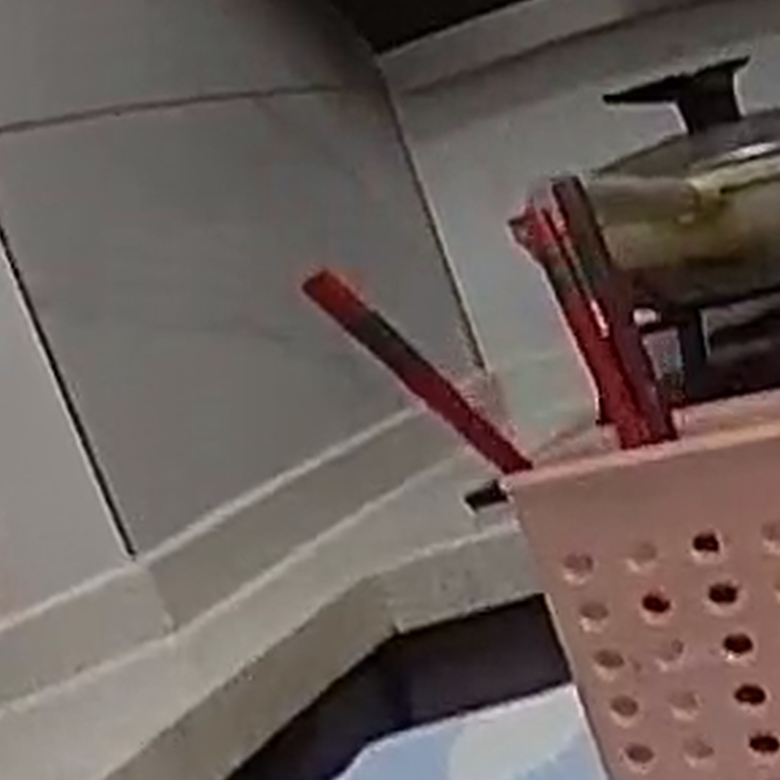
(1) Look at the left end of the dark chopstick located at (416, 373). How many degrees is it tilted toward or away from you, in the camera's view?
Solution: toward by 6 degrees
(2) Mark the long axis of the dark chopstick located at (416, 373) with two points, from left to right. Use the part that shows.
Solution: (310, 272) and (521, 477)
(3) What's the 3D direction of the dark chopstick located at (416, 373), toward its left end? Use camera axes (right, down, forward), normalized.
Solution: [-0.69, -0.72, -0.10]
